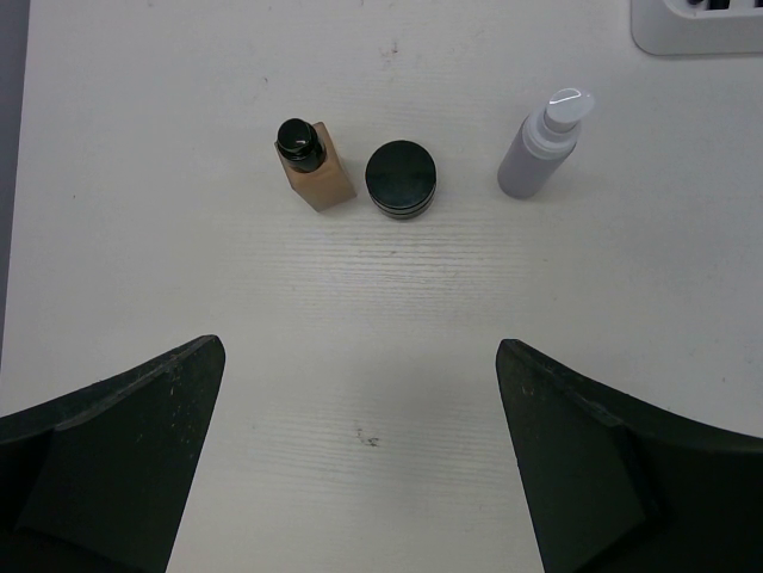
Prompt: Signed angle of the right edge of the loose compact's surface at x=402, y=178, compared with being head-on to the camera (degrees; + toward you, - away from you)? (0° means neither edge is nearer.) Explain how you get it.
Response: Normal (right, down, forward): [-0.06, -0.06, -1.00]
Result: 1

